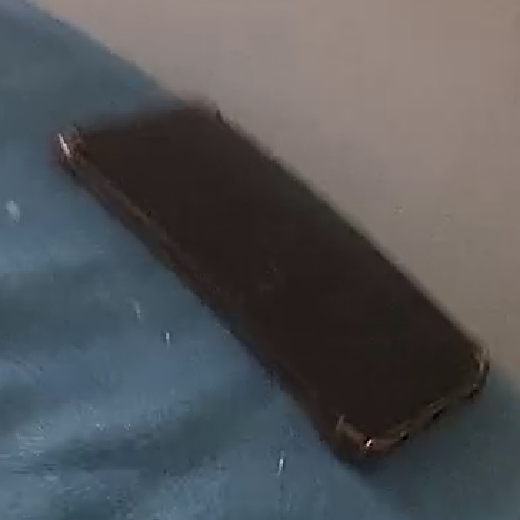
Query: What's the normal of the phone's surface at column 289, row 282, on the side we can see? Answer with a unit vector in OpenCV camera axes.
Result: (0.27, -0.73, -0.62)
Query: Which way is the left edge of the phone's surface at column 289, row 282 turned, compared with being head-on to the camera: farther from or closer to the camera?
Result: closer to the camera
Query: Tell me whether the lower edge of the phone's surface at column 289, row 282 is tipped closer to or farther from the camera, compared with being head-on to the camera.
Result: closer to the camera
